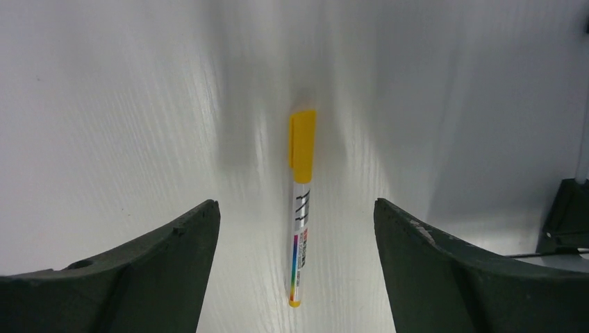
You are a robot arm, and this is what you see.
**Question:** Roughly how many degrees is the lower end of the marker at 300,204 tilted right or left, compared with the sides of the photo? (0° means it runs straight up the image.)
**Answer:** Left by 2 degrees

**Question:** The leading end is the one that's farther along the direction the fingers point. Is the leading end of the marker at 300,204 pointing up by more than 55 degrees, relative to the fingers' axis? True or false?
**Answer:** True

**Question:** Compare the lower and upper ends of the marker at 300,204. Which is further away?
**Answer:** The lower end

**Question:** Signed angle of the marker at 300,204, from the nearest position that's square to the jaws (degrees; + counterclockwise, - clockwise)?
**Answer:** -3

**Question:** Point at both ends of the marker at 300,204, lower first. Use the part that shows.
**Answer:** 296,307 and 304,109

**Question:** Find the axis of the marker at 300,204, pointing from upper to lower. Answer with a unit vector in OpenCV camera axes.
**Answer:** (-0.03, 0.90, 0.43)

